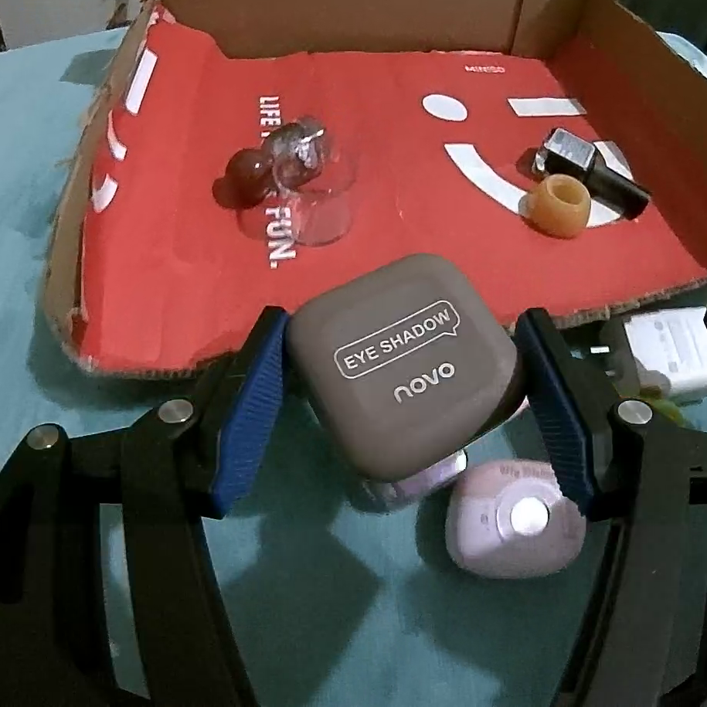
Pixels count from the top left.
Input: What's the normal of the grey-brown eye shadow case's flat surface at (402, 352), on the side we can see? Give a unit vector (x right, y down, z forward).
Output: (-0.03, -0.32, -0.95)
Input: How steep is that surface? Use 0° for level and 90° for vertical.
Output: 8 deg
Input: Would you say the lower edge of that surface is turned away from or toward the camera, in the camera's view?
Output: toward
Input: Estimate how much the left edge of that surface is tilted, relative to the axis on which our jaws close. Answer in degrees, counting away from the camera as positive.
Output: -3
